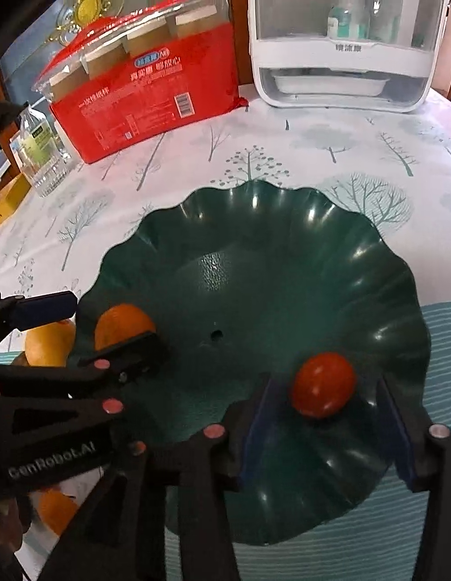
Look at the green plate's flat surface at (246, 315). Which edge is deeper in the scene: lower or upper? The upper edge.
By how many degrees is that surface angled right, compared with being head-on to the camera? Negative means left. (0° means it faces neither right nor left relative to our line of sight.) -15
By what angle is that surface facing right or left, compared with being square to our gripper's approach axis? Right by 1°.
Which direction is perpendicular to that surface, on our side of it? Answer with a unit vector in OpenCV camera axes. x=-0.30, y=-0.47, z=-0.83
